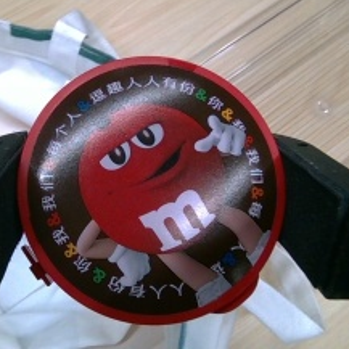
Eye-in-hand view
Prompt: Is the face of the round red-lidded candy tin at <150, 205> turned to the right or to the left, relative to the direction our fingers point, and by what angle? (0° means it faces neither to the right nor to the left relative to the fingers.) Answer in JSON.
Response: {"direction": "none", "degrees": 0}

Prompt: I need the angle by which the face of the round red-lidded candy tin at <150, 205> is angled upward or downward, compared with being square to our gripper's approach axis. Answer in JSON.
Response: {"direction": "up", "degrees": 23}

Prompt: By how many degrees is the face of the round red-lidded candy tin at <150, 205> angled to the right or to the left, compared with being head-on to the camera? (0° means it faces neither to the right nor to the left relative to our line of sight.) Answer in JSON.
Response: {"direction": "right", "degrees": 4}

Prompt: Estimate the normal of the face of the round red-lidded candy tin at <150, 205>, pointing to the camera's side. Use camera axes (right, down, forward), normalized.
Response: x=0.14, y=-0.04, z=-0.99

